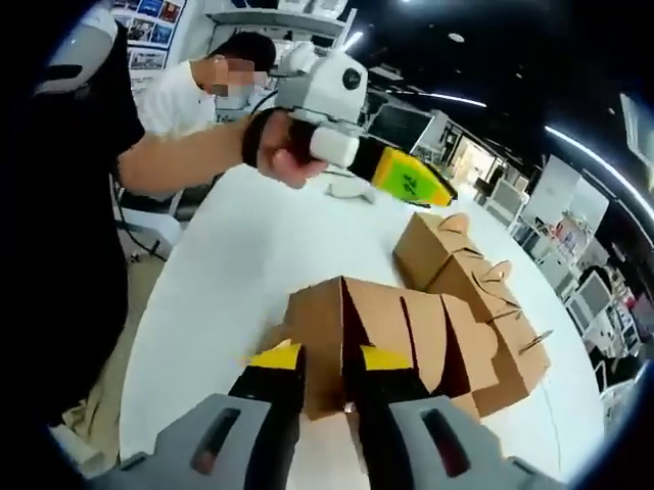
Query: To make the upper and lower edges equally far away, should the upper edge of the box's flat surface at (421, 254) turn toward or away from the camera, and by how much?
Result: turn it toward the camera by 4 deg
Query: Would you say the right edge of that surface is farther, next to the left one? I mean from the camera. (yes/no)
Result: no
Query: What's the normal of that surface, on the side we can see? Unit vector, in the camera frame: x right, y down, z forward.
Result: (-0.94, -0.07, -0.33)
